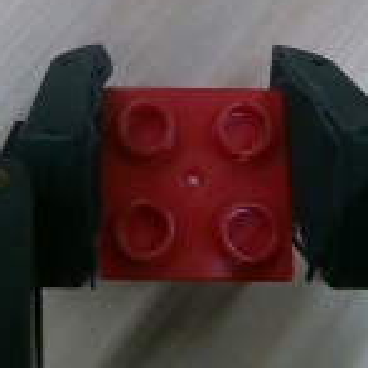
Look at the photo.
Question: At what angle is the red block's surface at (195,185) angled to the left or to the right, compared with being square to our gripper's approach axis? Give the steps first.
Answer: Normal (right, down, forward): [0.05, -0.11, -0.99]
Fingers: [-0.07, -0.49, 0.87]
Result: To the left by 1°

